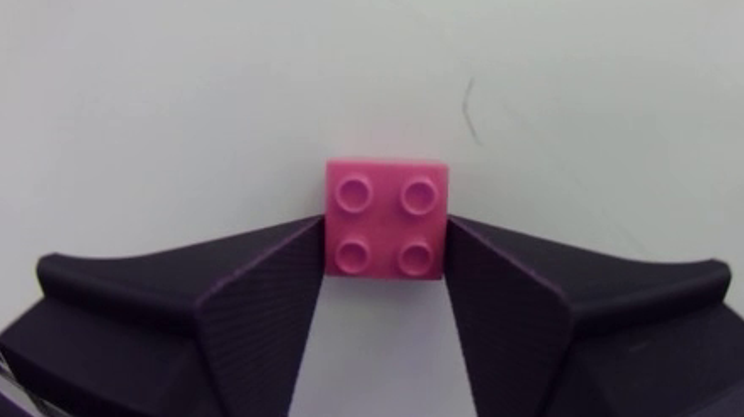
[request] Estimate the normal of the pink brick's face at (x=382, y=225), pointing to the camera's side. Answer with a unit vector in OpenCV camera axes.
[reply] x=-0.03, y=0.18, z=-0.98
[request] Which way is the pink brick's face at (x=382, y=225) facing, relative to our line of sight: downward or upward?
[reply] Downward.
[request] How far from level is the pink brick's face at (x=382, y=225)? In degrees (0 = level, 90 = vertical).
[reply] 2°.
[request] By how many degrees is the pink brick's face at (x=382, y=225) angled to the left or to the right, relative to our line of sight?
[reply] 0°.
